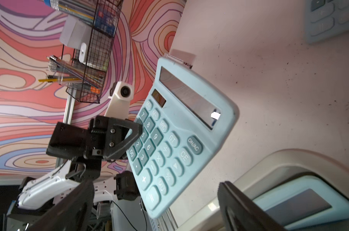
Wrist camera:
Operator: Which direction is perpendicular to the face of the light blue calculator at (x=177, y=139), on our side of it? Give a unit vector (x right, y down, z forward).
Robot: x=-0.66, y=-0.22, z=-0.71
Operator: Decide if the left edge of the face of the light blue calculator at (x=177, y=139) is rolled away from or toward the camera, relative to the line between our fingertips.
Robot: Away from the camera
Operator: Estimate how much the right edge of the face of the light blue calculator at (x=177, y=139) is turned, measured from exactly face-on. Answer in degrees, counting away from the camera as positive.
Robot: -40
